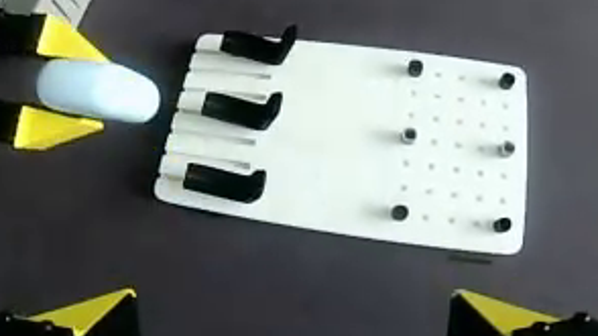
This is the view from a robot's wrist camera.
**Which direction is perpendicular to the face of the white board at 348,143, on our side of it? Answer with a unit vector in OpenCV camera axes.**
x=-0.14, y=-0.27, z=-0.95

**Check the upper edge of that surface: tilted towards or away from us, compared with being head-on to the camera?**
away

